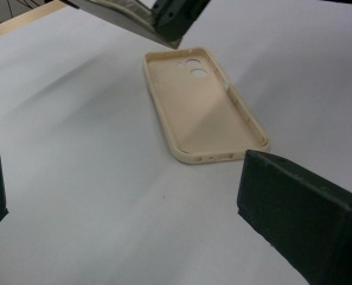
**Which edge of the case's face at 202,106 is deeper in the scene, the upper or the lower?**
Upper

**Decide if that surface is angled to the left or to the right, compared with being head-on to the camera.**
Right

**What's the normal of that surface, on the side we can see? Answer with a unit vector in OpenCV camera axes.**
[0.14, -0.67, -0.73]

